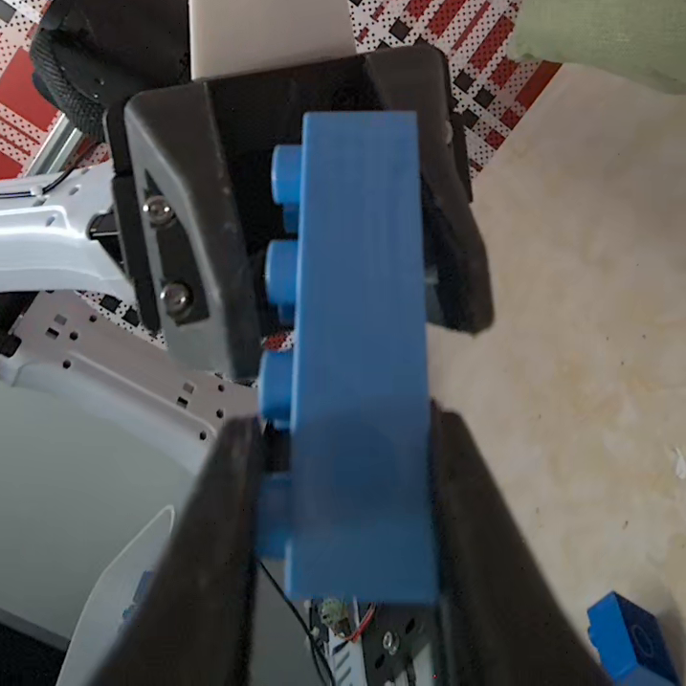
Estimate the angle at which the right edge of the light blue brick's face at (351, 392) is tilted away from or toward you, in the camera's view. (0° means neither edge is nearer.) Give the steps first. Normal (right, down, forward): x=0.00, y=-0.14, z=-0.99
Result: away by 1°
